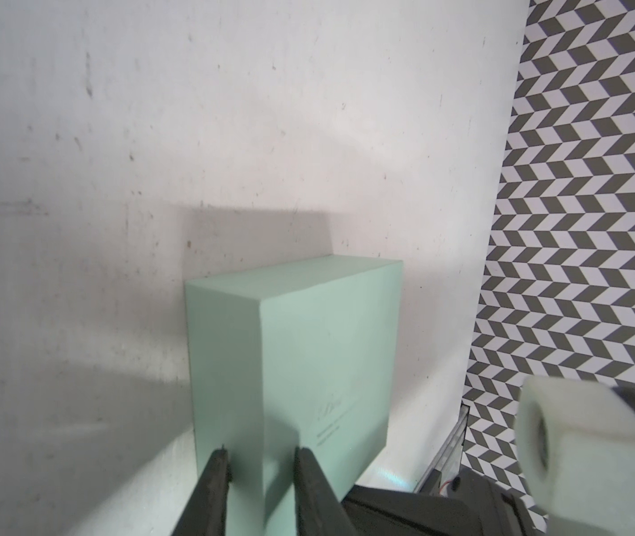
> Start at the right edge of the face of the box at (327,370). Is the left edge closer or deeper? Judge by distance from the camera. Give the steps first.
Normal (right, down, forward): (0.83, 0.16, -0.53)
Result: closer
